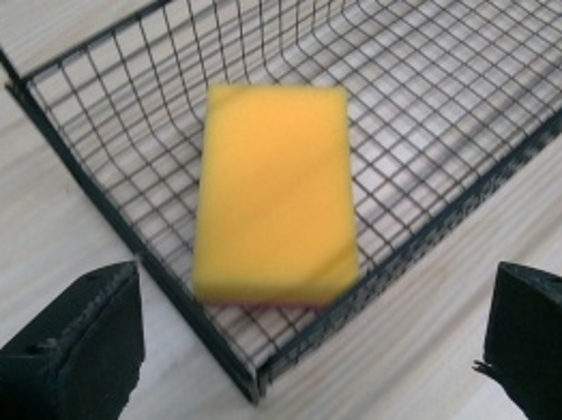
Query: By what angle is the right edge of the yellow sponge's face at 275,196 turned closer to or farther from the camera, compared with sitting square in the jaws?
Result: 1 deg closer
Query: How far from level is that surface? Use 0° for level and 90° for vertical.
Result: 0 deg
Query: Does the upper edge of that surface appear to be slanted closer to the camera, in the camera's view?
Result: No
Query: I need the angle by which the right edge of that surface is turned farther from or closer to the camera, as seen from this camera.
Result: 1 deg closer
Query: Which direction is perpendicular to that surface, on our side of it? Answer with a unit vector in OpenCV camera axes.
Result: [0.00, -0.46, -0.89]
